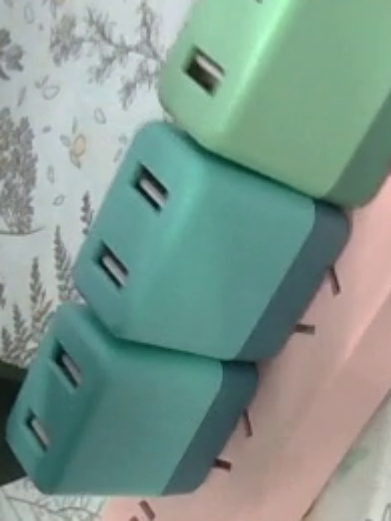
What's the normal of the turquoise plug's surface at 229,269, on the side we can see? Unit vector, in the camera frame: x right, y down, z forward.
x=0.46, y=0.51, z=-0.73
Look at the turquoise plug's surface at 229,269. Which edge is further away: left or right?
Right
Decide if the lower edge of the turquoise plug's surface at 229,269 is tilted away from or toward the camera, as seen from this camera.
Away
